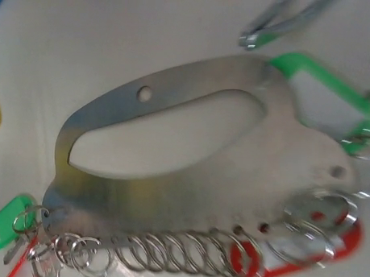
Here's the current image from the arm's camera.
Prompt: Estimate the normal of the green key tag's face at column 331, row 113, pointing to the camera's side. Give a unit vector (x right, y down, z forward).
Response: x=-0.28, y=-0.14, z=-0.95

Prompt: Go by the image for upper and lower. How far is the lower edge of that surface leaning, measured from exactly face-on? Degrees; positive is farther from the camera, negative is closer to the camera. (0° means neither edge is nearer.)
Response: -11

